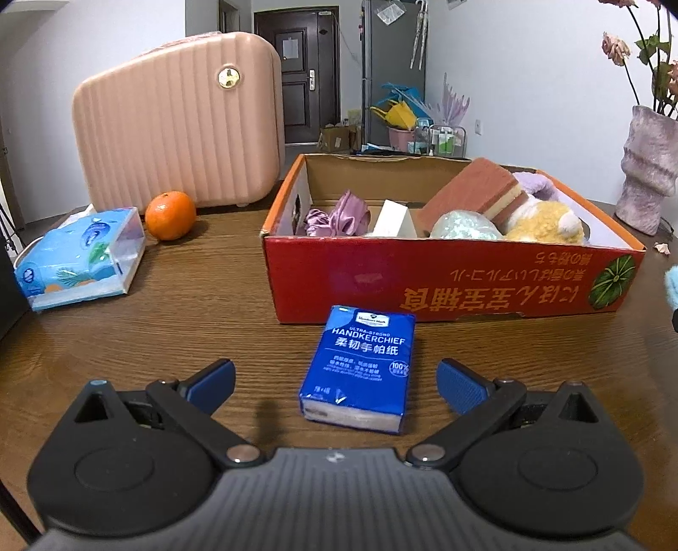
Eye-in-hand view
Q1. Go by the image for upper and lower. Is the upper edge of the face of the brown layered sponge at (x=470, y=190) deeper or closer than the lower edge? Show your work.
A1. Normal (right, down, forward): [-0.71, -0.51, -0.48]
Result: Deeper.

